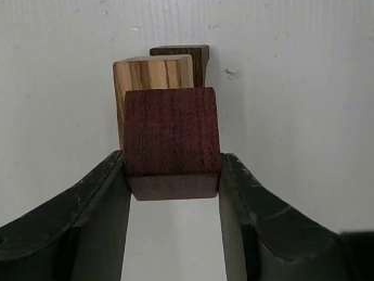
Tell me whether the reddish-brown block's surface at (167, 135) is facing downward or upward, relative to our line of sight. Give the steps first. Normal (right, down, forward): x=-0.01, y=-0.32, z=-0.95
Result: Up.
